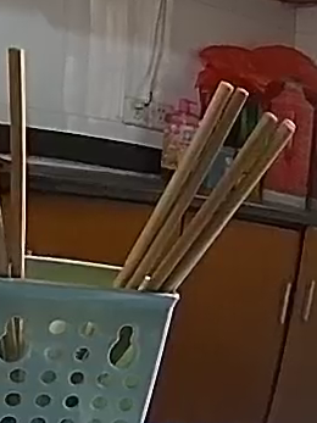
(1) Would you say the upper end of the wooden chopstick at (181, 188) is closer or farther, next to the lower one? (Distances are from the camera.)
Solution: closer
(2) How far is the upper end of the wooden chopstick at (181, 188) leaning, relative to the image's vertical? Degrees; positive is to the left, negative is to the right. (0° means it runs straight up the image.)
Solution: -29
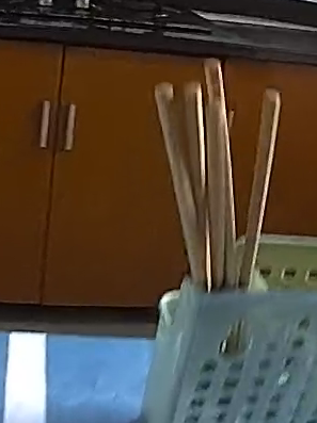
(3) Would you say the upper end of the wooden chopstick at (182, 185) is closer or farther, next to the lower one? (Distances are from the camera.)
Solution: closer
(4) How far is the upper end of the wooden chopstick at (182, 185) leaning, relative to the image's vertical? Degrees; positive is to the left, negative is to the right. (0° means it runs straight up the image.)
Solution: 11
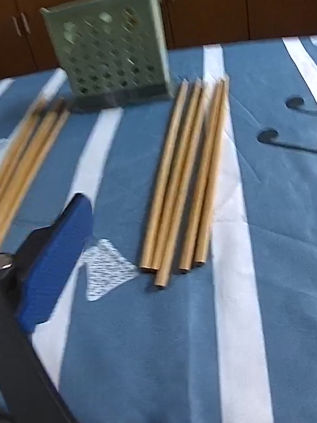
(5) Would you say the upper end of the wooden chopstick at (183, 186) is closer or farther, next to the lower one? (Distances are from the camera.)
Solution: farther
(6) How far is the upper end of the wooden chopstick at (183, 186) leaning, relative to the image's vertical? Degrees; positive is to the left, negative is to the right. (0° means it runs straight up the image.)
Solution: -12
